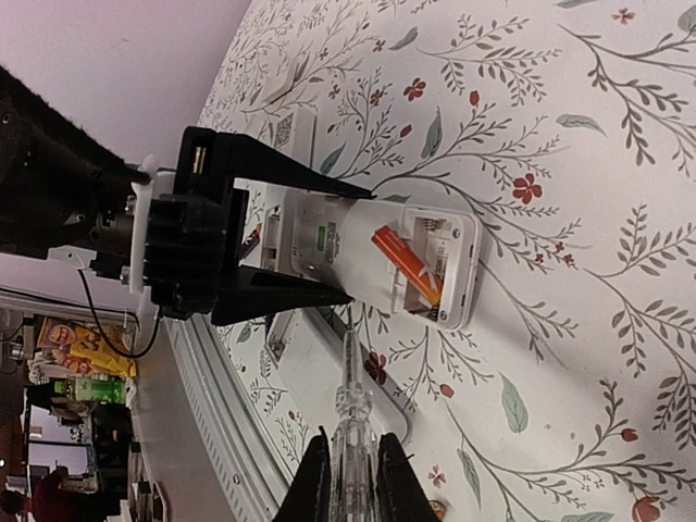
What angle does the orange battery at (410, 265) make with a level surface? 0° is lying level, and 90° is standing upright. 24 degrees
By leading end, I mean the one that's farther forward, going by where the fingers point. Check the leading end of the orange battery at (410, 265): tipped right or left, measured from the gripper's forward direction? left
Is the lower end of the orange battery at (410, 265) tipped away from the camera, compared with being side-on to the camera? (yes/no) no
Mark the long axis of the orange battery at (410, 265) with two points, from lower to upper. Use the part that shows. (442, 300) and (377, 229)
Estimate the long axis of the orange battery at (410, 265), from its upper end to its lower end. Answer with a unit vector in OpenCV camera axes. x=0.63, y=0.72, z=-0.29
